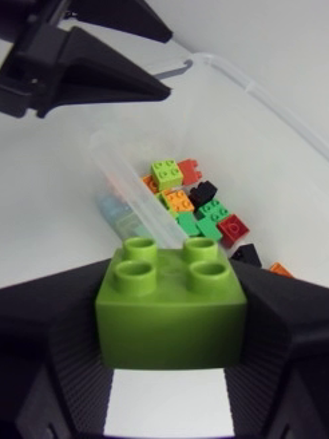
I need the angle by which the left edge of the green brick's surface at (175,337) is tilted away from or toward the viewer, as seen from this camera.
toward the viewer by 6°
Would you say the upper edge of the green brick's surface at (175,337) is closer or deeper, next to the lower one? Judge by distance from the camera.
closer
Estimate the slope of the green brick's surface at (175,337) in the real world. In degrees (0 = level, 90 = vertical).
47°
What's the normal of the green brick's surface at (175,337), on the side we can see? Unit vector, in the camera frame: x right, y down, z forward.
(0.04, 0.28, -0.96)
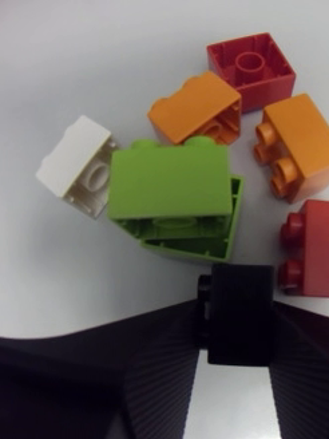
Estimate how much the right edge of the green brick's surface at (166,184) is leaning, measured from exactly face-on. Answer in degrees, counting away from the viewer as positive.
-8
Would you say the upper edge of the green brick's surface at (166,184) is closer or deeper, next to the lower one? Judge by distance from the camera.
deeper
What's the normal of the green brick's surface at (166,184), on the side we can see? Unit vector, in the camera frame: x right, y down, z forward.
(-0.15, -0.22, -0.97)
